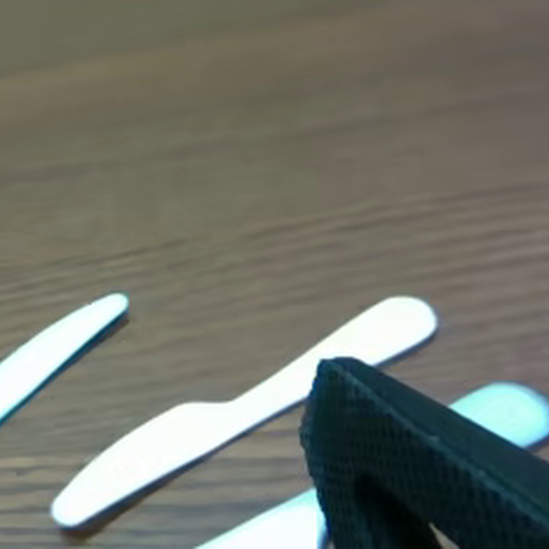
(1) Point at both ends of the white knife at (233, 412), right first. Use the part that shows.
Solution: (428, 306) and (50, 510)
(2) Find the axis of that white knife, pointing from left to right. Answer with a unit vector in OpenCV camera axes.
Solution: (0.76, -0.43, 0.49)
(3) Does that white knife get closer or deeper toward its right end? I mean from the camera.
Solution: deeper
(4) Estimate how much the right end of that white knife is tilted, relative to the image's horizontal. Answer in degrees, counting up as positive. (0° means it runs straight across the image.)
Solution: 28
